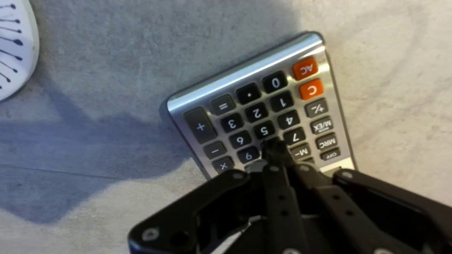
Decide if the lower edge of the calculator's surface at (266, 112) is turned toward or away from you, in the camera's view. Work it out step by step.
Normal (right, down, forward): (0.06, 0.48, -0.88)
Result: away
